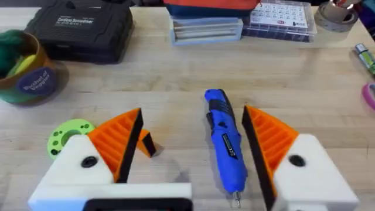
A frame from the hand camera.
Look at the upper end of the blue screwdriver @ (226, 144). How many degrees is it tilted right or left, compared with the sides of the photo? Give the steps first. Ends: upper (213, 88); lower (240, 207)
Result: left by 13 deg
